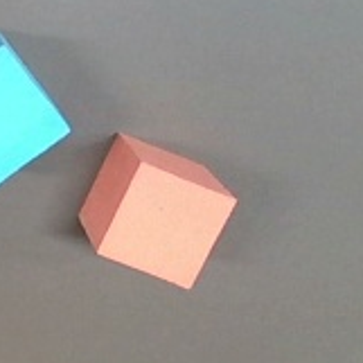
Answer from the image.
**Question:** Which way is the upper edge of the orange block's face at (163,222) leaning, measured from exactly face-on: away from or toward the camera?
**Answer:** Toward

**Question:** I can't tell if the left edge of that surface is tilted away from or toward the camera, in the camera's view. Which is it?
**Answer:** Toward

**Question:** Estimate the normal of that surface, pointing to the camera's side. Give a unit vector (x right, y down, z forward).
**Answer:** (0.24, 0.30, -0.92)

